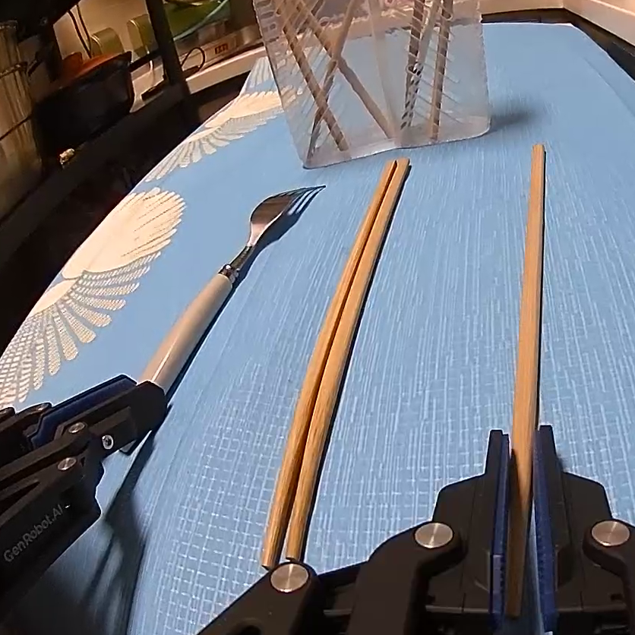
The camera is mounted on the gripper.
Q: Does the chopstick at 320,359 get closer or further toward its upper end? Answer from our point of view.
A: Further.
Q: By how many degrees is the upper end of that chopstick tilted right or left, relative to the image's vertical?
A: Right by 17 degrees.
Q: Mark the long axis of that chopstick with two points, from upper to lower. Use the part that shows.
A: 397,156 and 269,569
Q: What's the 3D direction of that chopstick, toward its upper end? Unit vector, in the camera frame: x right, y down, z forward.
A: x=0.26, y=-0.69, z=0.67
